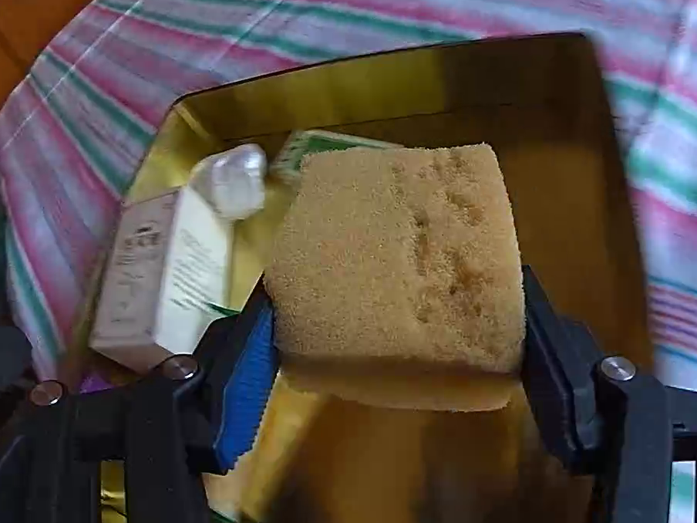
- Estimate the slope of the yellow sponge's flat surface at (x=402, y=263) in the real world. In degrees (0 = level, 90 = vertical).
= 15 deg
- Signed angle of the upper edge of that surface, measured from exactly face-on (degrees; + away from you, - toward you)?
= 31
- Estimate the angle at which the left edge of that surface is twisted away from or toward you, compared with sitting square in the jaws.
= 3 deg away
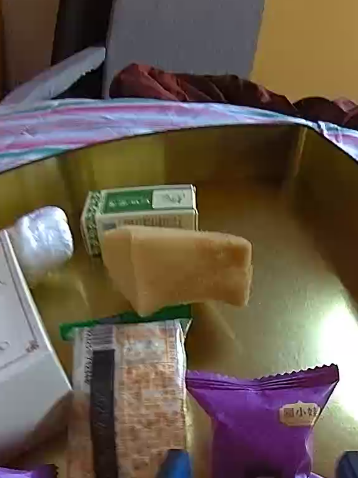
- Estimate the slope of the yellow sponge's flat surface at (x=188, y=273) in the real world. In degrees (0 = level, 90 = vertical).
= 56 deg
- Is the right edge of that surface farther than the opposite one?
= Yes
